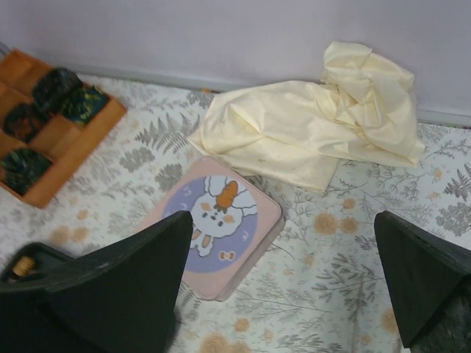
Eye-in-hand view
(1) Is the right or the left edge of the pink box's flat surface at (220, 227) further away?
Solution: left
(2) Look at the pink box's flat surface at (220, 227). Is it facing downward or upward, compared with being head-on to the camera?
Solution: up
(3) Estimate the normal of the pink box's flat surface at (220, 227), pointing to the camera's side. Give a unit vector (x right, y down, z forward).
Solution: [-0.25, -0.41, -0.88]
